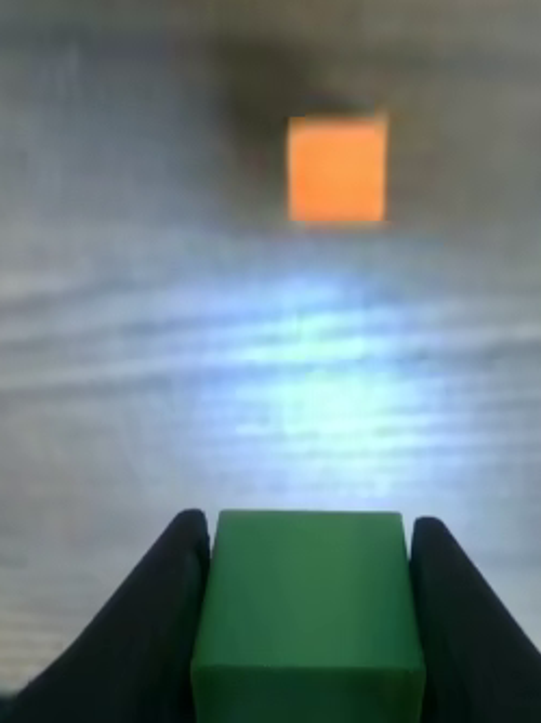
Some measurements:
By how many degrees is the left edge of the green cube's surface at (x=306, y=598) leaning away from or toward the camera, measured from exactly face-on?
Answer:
0 degrees
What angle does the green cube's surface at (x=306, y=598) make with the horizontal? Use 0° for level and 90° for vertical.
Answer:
75 degrees
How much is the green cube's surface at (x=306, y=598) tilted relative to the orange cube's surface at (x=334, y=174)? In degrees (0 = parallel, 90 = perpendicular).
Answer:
82 degrees
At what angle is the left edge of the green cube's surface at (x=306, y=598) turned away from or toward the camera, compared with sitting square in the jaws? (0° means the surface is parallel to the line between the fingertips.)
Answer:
away by 1 degree
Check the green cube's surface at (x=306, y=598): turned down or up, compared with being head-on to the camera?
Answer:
up
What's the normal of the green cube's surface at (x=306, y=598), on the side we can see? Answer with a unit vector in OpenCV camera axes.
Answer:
x=-0.03, y=-0.85, z=-0.52
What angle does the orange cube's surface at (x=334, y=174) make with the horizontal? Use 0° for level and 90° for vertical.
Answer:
7 degrees
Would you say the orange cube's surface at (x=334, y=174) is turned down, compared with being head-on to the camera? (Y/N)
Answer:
Y
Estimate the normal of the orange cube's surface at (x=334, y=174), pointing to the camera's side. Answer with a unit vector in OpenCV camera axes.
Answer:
x=-0.11, y=0.40, z=-0.91
